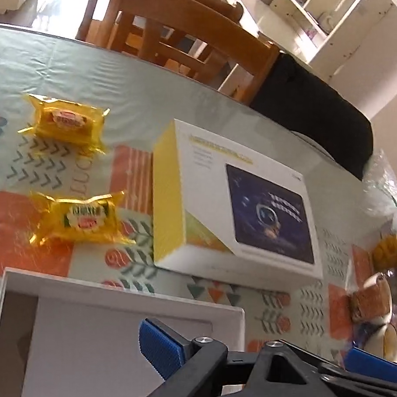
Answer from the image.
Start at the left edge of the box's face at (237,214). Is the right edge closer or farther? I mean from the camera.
farther

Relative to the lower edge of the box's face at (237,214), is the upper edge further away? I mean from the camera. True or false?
true

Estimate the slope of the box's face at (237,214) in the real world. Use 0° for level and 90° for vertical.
0°

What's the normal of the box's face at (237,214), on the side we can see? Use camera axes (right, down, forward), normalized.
[0.54, -0.48, -0.70]

